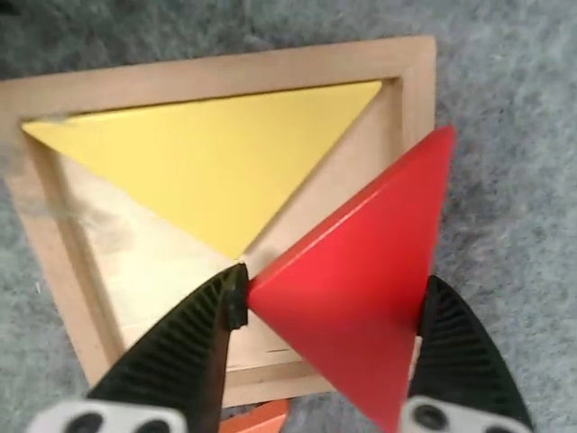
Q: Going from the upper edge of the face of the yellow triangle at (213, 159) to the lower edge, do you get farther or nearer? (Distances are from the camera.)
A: Farther.
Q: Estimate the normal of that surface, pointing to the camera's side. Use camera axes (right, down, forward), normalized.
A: [0.12, 0.36, -0.93]
